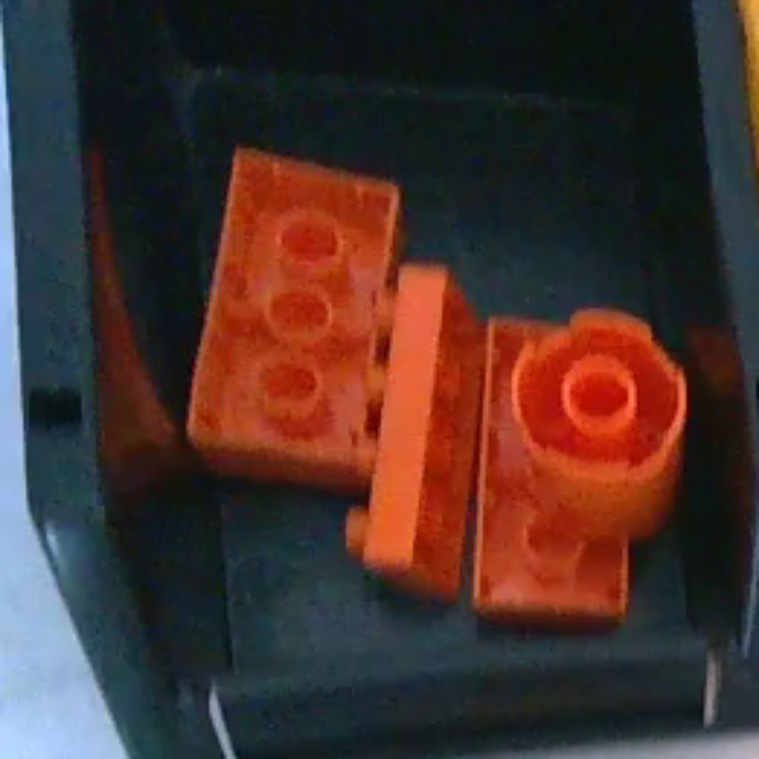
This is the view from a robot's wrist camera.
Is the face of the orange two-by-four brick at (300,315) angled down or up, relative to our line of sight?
up

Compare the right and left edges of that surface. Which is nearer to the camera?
right

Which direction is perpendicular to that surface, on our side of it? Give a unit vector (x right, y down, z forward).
(-0.12, -0.38, -0.92)

